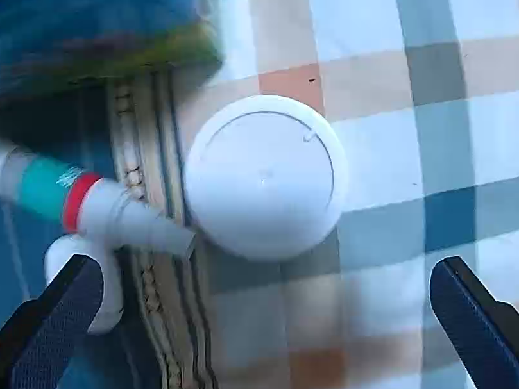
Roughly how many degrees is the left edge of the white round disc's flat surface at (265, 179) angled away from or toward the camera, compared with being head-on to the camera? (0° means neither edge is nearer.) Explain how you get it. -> Normal (right, down, forward): (-0.10, 0.14, -0.99)
Result: 5° away from the camera
